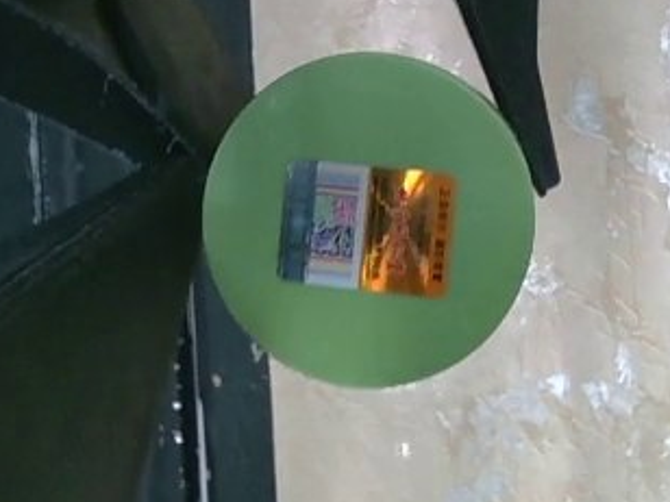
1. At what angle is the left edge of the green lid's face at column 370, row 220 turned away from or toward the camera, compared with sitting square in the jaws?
Away by 2°.
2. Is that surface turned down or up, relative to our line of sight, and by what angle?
Down by 8°.
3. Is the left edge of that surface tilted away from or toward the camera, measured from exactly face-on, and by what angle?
Away by 7°.
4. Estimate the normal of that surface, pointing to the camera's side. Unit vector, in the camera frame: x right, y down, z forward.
(-0.16, 0.17, -0.97)
